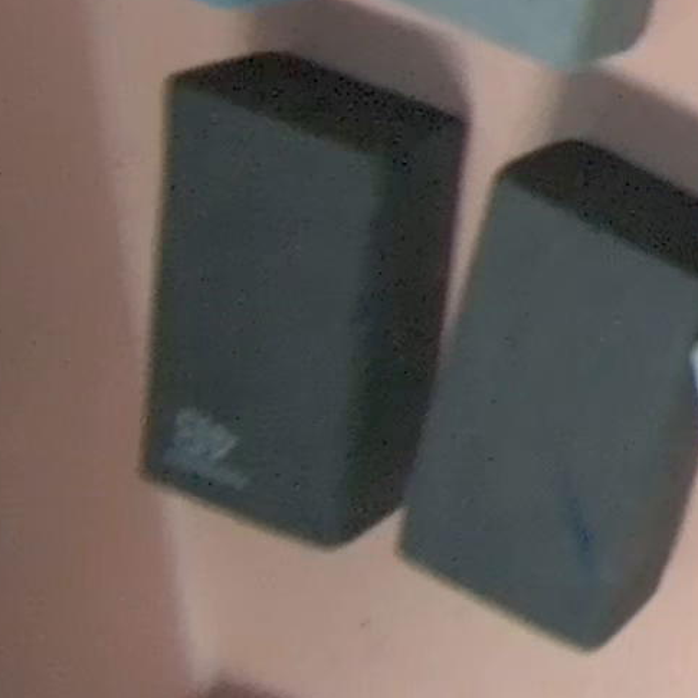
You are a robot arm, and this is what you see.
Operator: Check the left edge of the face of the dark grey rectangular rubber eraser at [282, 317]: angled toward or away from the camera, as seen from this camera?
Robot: away
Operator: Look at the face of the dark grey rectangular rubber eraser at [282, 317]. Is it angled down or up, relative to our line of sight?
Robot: down
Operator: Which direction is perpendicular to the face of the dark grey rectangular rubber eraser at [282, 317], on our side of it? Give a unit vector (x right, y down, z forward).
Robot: (-0.72, 0.39, -0.57)
